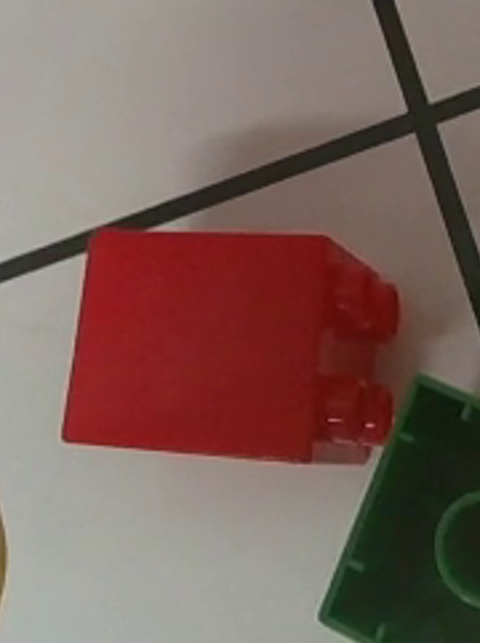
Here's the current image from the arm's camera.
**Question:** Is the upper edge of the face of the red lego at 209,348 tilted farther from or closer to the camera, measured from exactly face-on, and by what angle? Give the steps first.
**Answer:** Normal (right, down, forward): x=-0.35, y=-0.12, z=-0.93
Result: farther by 6 deg

